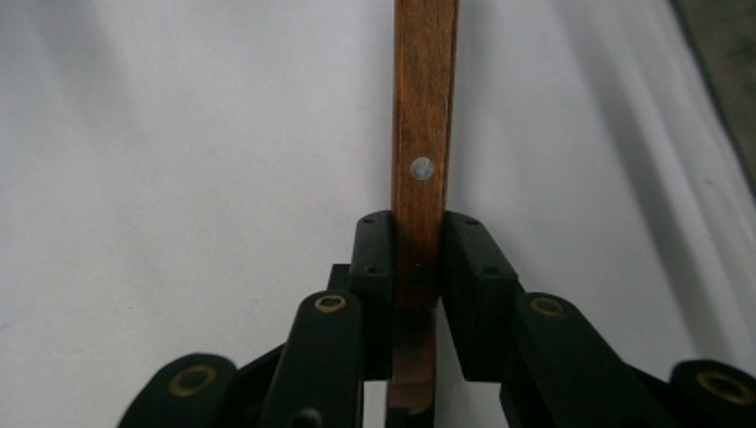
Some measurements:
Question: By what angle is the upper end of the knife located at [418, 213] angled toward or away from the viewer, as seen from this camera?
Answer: 11 degrees toward

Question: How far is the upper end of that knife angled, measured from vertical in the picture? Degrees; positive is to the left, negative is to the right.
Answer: -2

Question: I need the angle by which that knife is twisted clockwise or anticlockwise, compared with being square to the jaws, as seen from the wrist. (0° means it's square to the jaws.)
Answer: 1 degree clockwise

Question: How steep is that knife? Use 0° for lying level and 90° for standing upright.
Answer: 9 degrees

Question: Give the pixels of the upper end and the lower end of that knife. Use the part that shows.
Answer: [427, 0] and [409, 425]

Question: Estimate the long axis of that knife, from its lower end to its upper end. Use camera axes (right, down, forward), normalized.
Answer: [0.03, -0.99, -0.14]

